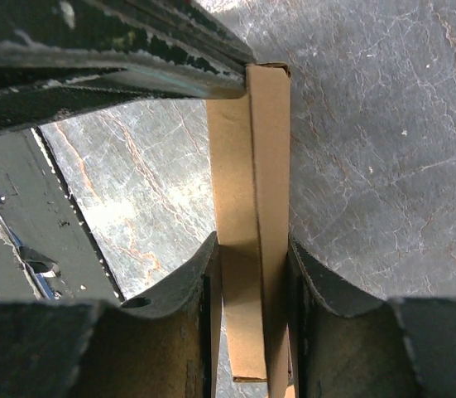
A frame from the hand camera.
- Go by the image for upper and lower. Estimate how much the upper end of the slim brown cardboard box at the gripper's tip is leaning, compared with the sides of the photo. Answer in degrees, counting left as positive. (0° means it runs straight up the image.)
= 1
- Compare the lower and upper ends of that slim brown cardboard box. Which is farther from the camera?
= lower
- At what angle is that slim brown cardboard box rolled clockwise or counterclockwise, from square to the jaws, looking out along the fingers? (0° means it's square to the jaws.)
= 0 degrees
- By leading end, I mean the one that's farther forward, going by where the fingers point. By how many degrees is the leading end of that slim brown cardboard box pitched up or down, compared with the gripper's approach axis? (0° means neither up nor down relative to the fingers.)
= 63 degrees up
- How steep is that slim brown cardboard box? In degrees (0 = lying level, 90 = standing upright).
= 2 degrees
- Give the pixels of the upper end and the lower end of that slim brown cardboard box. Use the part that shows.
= (251,63) and (255,397)
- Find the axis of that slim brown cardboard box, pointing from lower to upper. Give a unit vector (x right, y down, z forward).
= x=-0.04, y=-0.92, z=-0.39
